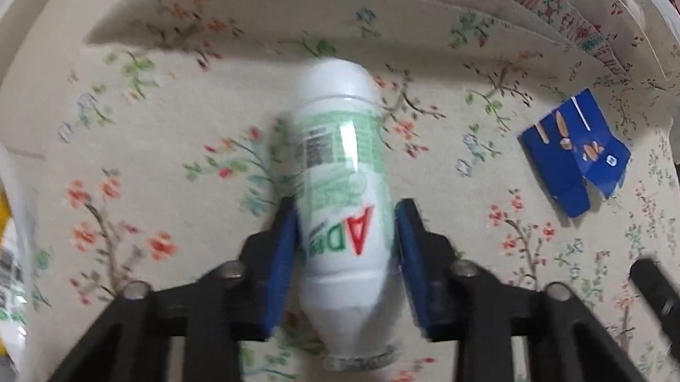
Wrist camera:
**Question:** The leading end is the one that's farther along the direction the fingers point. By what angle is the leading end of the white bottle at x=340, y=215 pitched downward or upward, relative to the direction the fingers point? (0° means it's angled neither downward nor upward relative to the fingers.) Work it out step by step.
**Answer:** Ends: upper x=327, y=57; lower x=356, y=370
Axis, lower to upper (right, down, forward): [-0.09, -0.95, 0.29]
Fingers: [0.01, -0.45, 0.90]
Result: up by 46 deg

